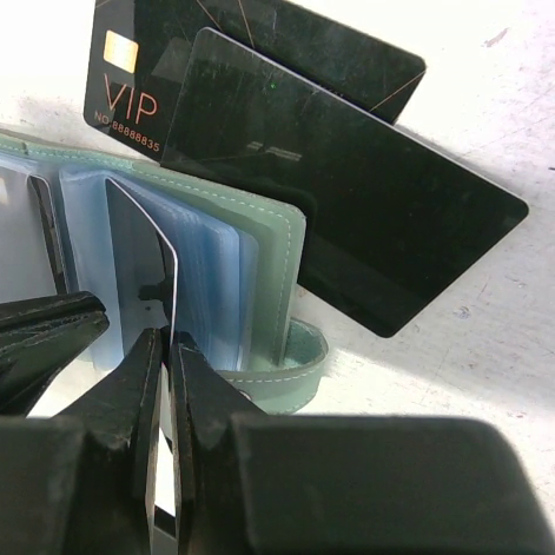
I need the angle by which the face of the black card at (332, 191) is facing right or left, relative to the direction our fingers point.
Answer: 31 degrees left
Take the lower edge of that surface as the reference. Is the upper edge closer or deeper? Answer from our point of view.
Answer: closer
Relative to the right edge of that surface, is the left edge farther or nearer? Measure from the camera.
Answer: farther
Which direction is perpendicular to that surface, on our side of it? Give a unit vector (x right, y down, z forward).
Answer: x=-0.35, y=0.51, z=-0.79
